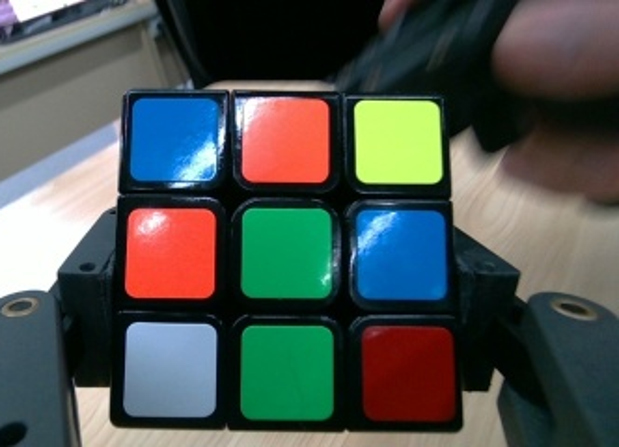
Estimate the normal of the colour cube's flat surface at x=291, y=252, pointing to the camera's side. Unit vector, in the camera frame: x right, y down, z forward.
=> (0.16, -0.04, -0.99)
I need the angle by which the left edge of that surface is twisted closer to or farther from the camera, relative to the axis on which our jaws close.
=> 3 deg farther
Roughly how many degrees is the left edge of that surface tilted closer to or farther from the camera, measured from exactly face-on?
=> 7 deg closer
